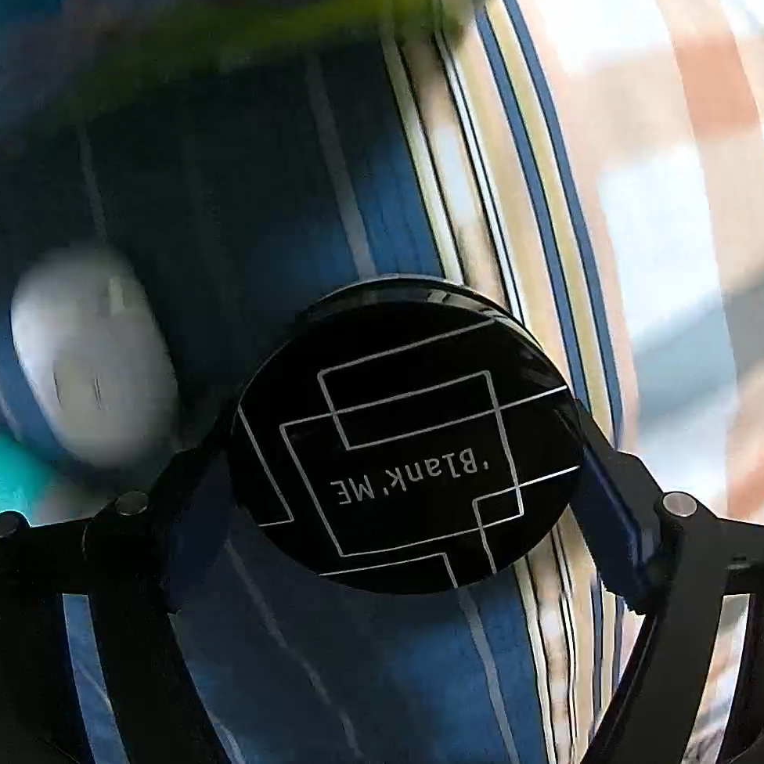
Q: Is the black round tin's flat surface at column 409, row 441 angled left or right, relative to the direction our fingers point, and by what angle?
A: 0°.
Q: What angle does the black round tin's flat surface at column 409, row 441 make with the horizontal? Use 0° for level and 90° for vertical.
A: 2°.
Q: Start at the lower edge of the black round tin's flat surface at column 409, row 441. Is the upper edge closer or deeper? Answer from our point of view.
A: Closer.
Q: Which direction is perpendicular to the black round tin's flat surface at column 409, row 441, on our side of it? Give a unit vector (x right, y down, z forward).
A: x=-0.04, y=0.34, z=-0.94
